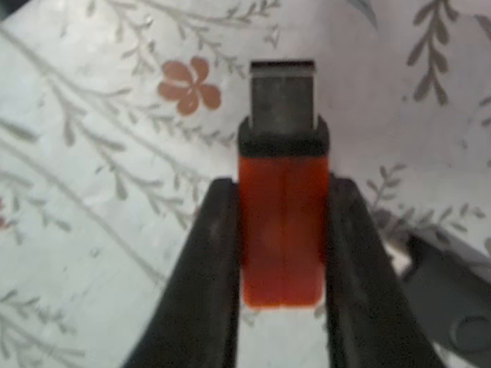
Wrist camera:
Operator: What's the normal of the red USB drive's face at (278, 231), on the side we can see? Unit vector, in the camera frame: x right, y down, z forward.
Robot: [0.00, 0.58, -0.81]
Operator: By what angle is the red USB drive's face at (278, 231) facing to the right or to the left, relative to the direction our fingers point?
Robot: 5° to the right
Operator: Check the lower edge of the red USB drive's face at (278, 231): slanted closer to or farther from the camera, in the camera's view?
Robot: Farther from the camera
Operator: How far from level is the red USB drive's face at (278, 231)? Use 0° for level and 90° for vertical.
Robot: 5°
